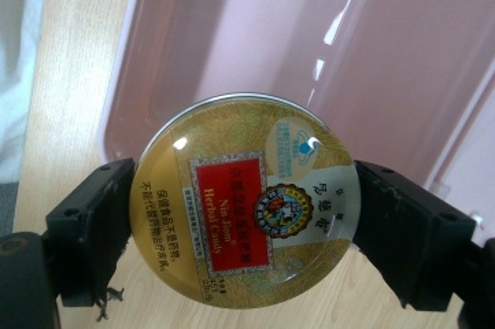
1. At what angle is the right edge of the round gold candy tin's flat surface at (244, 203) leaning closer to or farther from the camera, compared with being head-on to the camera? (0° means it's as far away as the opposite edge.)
farther by 7°
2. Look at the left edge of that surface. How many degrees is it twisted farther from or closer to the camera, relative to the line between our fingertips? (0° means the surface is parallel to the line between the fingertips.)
0°
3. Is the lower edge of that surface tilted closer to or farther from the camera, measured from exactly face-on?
farther
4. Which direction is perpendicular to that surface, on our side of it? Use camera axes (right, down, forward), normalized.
(0.12, 0.25, -0.96)
